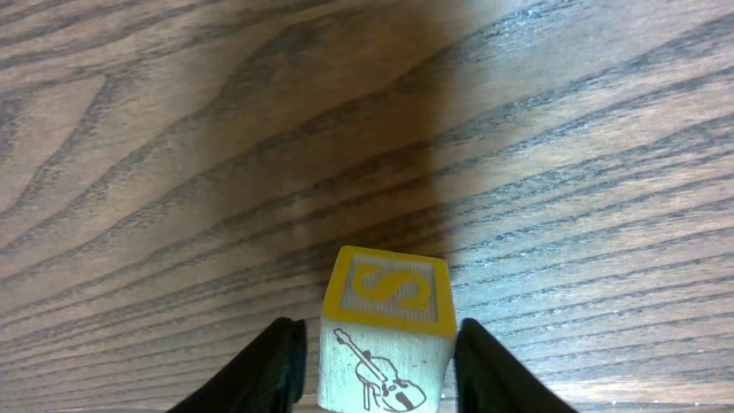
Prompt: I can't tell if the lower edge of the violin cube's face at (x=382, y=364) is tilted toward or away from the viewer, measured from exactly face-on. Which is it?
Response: away

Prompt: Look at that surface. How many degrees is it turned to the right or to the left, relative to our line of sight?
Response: left by 5 degrees

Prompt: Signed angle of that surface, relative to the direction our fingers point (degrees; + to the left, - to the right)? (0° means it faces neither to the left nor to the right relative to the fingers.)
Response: 6

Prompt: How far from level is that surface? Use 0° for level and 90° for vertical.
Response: 8 degrees

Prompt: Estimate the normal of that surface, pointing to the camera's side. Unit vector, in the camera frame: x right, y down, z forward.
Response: [-0.11, 0.30, -0.95]

